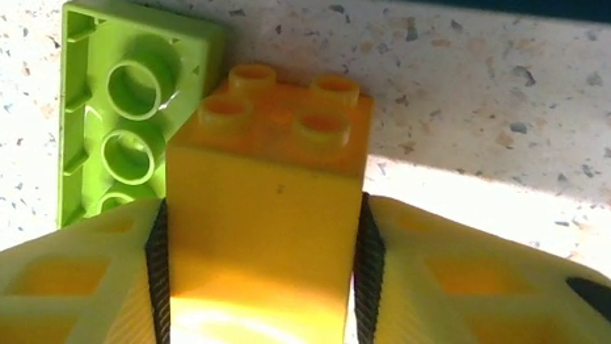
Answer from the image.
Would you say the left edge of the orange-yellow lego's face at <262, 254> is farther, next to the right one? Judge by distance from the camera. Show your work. Normal (right, down, forward): [-0.15, 0.54, -0.83]
Result: yes
